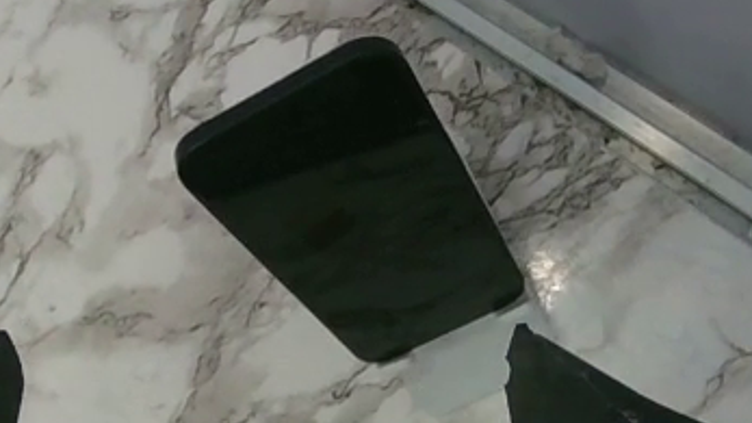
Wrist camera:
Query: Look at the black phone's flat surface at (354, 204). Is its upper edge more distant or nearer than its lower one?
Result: Nearer
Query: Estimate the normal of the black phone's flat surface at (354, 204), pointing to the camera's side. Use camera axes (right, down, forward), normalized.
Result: (0.28, 0.73, -0.63)
